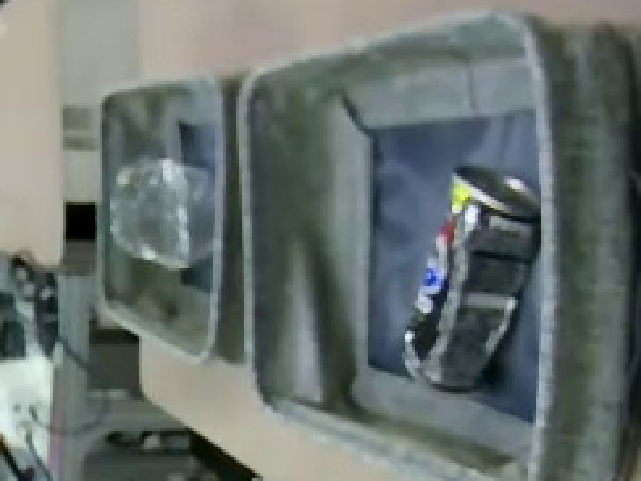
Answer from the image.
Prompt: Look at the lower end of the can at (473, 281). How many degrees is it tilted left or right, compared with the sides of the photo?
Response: Left by 18 degrees.

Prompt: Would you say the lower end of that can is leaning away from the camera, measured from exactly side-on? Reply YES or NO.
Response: YES

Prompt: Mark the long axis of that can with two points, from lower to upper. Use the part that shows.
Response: (436, 387) and (506, 174)

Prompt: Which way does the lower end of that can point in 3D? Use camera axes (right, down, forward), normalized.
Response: x=-0.25, y=0.89, z=0.38

